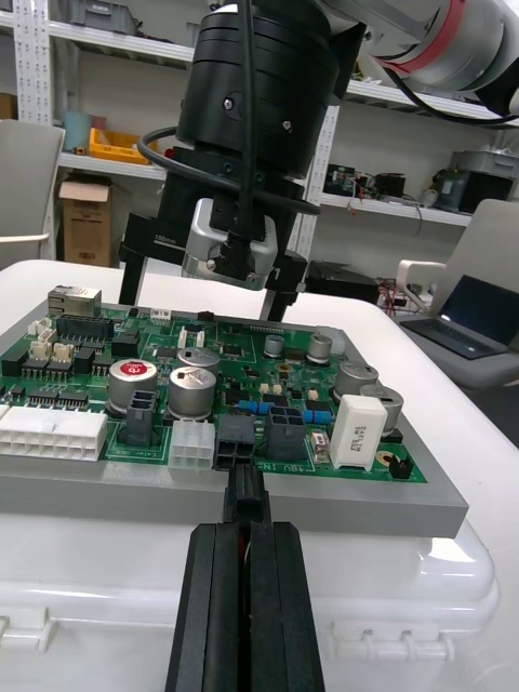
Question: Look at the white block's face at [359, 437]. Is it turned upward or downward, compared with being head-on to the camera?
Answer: downward

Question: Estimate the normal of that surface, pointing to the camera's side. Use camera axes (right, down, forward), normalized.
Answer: x=0.01, y=0.36, z=-0.93

